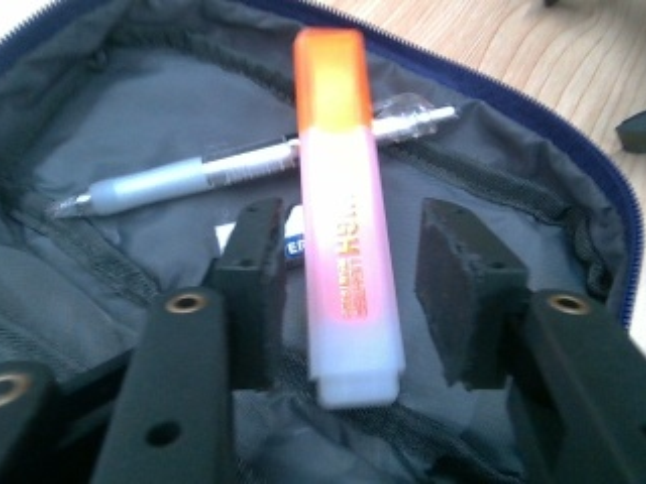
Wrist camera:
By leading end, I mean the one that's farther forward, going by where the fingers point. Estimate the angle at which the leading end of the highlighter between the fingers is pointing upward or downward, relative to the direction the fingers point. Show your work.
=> Ends: upper (329, 26); lower (355, 406)
Axis, lower to upper (right, down, forward): x=-0.05, y=-0.93, z=0.36
Fingers: x=0.01, y=-0.32, z=0.95
Result: upward by 50 deg
